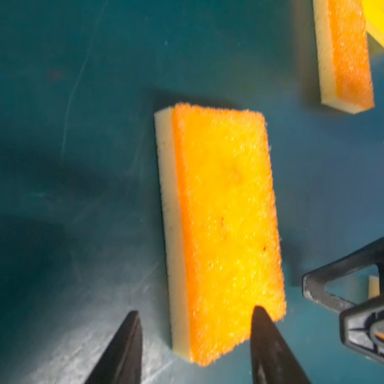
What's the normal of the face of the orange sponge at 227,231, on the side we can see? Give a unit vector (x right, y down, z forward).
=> (0.60, -0.02, -0.80)
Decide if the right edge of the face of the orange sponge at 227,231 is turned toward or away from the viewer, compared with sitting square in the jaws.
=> Away.
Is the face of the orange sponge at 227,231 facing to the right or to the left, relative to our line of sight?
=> Right.
